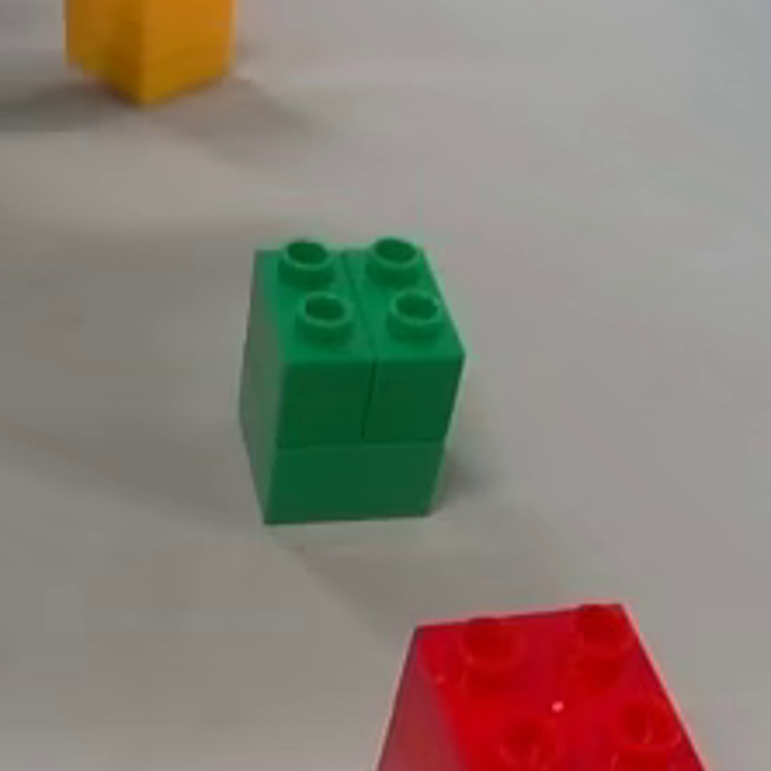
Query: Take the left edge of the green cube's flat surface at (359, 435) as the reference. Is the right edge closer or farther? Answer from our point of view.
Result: Farther.
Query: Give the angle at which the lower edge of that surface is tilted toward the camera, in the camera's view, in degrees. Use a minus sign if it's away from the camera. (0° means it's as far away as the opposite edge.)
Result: -45
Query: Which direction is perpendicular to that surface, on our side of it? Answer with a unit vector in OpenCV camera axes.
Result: x=0.21, y=0.67, z=-0.71
